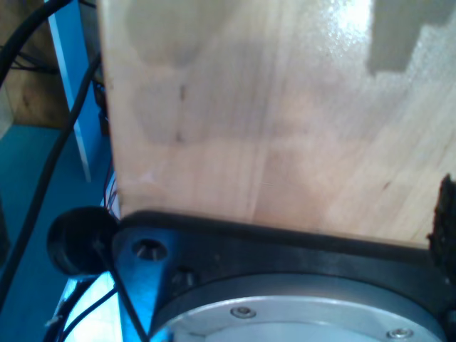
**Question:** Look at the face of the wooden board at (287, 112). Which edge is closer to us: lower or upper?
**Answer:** upper

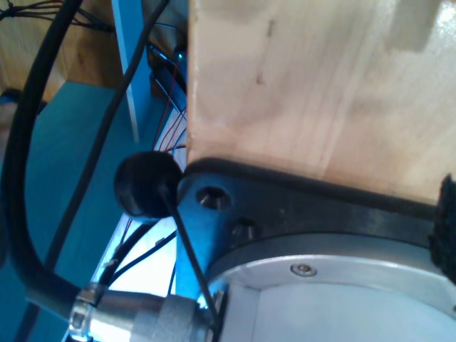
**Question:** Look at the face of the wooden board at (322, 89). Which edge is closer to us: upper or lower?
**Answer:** upper

